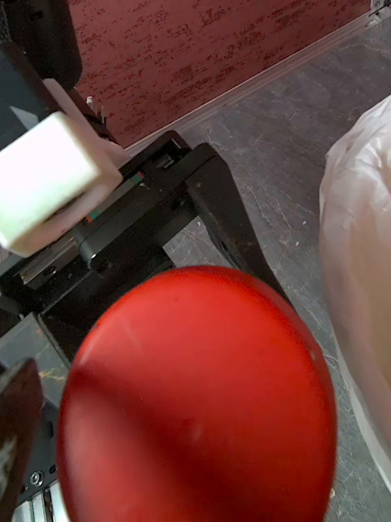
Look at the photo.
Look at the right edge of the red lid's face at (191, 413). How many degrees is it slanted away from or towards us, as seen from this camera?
Towards us by 6 degrees

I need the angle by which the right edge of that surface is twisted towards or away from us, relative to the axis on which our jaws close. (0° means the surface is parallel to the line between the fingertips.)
Towards us by 1 degree

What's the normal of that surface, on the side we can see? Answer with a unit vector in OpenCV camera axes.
x=-0.10, y=-0.08, z=-0.99

